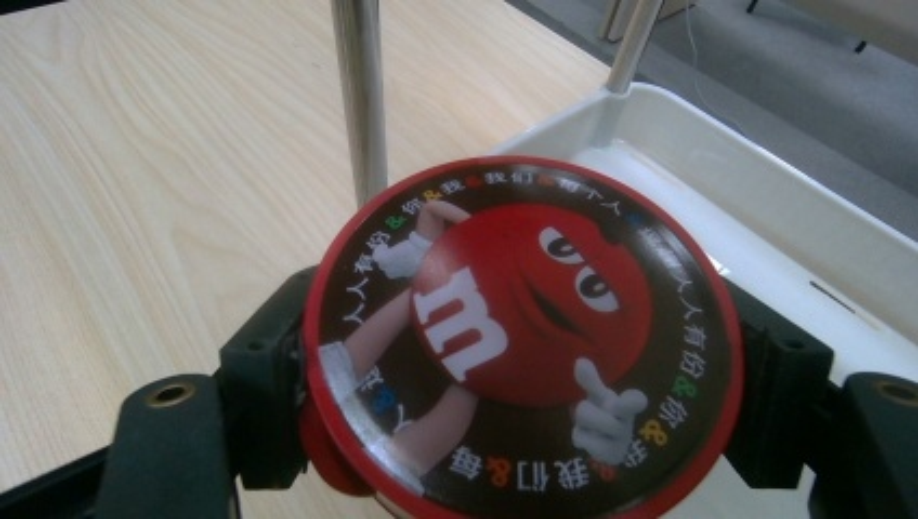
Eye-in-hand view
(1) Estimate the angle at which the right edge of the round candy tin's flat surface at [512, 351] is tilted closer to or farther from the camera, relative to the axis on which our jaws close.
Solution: 2 deg farther from the camera
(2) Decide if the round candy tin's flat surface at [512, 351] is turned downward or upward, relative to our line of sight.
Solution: upward
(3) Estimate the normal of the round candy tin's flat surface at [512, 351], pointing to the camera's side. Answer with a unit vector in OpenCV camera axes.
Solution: (0.04, -0.53, -0.85)
